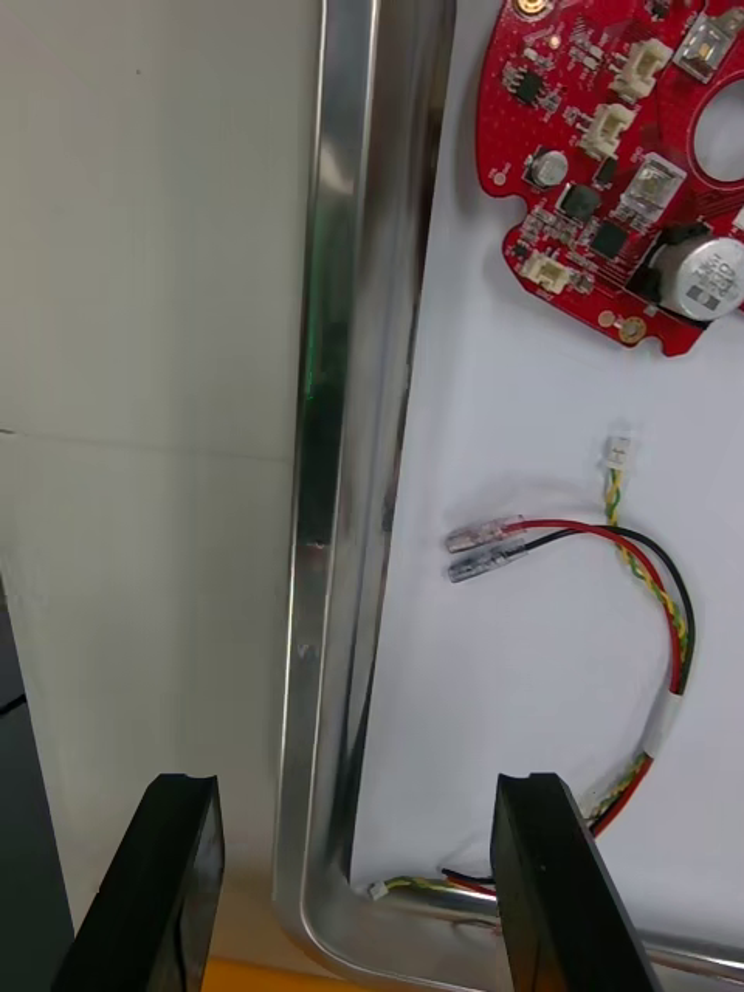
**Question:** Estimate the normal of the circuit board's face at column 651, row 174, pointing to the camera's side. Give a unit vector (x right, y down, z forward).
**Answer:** [-0.01, 0.46, -0.89]

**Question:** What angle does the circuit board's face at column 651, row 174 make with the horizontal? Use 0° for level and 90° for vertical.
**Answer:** 10 deg

